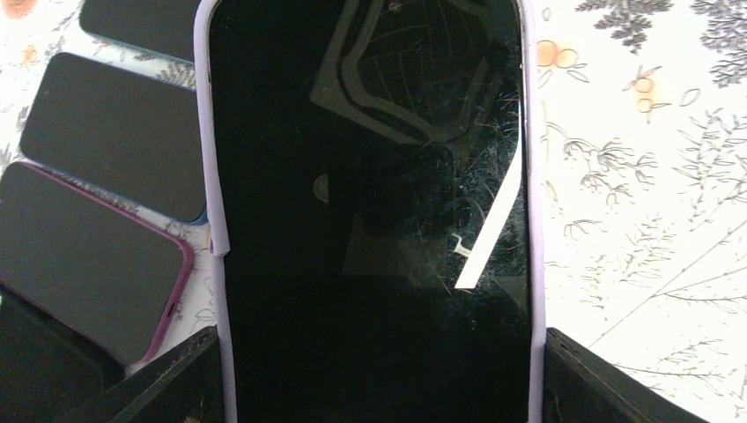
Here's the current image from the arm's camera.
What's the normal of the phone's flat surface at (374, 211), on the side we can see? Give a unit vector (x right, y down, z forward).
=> [-0.02, 0.01, -1.00]
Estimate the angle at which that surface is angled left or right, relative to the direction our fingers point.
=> 0 deg
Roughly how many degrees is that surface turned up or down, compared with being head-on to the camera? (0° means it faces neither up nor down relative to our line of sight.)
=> Down by 1 deg
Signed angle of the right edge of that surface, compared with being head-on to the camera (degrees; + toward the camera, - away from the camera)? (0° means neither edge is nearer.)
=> 1
